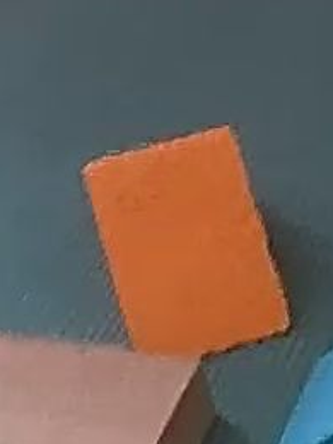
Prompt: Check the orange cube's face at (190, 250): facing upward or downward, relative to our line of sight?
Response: Upward.

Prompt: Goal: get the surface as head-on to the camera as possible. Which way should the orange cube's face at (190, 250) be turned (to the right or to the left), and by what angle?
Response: Turn it to the right by 3°.

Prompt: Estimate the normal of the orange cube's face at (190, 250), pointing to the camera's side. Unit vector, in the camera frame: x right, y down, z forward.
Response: (-0.07, -0.19, -0.98)

